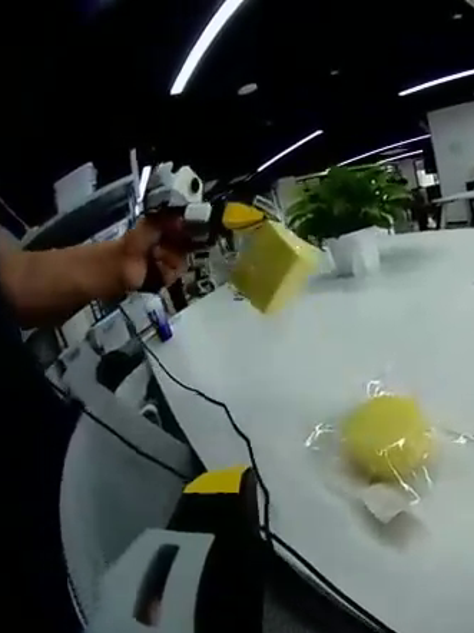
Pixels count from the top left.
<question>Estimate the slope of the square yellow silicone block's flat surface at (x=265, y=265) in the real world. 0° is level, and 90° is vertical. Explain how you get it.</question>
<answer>Normal (right, down, forward): [-0.63, -0.01, -0.77]
Up: [-0.43, -0.88, -0.22]
Result: 63°</answer>
